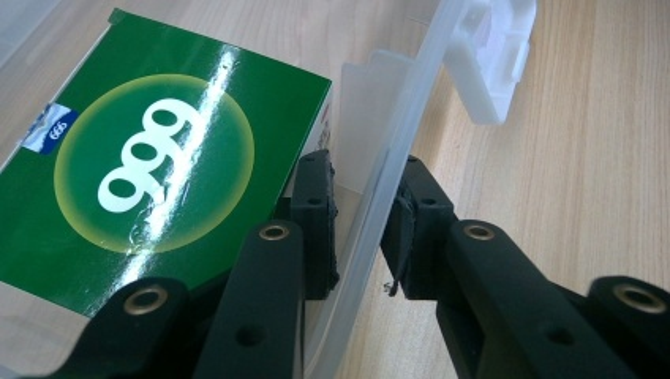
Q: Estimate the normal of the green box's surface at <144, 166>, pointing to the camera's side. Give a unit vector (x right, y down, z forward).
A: [0.05, -0.31, -0.95]
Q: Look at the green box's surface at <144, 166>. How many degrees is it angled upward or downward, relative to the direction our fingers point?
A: 36° up.
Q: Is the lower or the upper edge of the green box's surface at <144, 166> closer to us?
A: Lower.
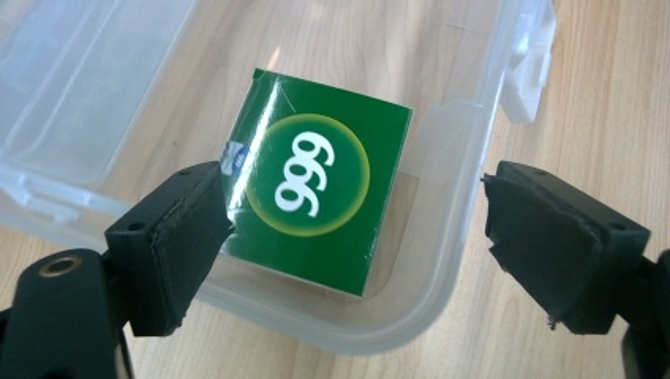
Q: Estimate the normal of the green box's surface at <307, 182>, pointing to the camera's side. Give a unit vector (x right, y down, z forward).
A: [-0.03, -0.23, -0.97]
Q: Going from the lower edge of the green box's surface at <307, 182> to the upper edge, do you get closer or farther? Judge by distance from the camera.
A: Farther.
